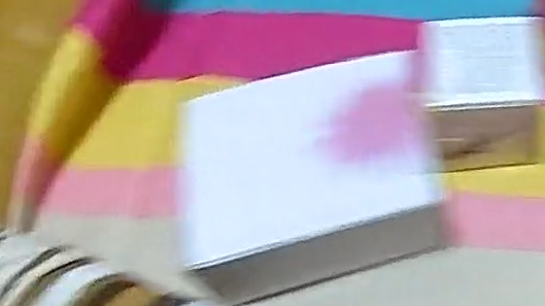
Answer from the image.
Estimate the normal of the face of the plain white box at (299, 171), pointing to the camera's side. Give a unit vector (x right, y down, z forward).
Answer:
(-0.25, -0.55, -0.80)
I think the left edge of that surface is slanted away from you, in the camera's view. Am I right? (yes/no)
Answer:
Yes.
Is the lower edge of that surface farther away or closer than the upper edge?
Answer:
Closer.
